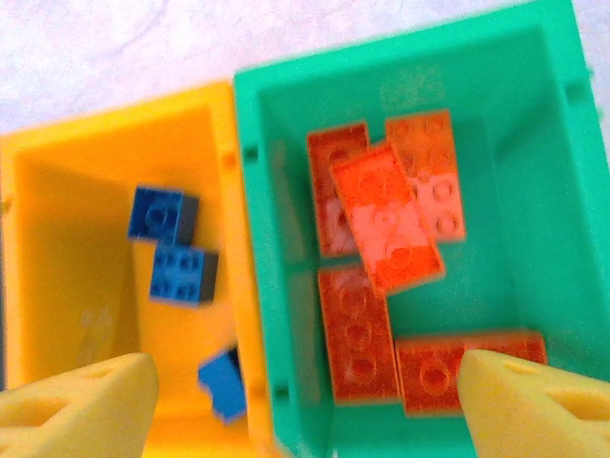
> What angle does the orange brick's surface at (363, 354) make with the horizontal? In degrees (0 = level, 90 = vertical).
1 deg
